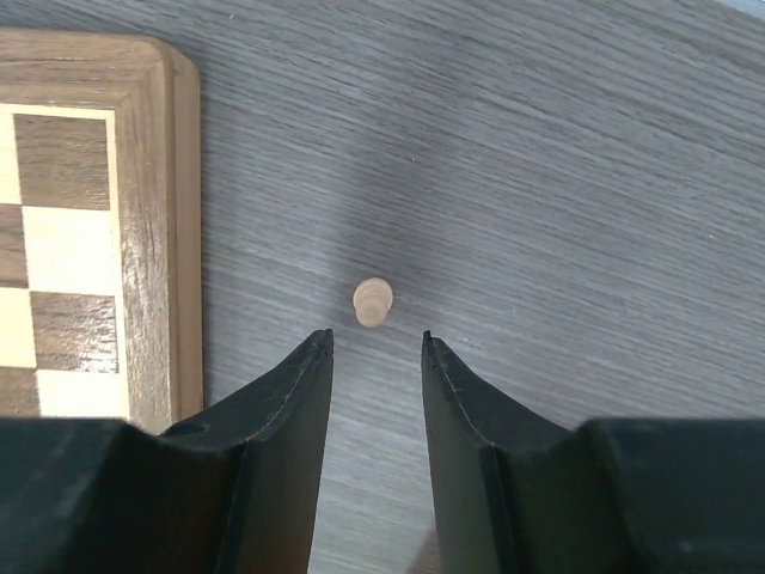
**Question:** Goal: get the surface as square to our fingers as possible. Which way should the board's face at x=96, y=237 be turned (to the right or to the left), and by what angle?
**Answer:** Turn it 1 degree right

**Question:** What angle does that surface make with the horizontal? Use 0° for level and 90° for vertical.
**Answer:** 1 degree

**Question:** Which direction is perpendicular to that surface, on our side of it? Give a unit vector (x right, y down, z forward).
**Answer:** [-0.01, 0.20, -0.98]

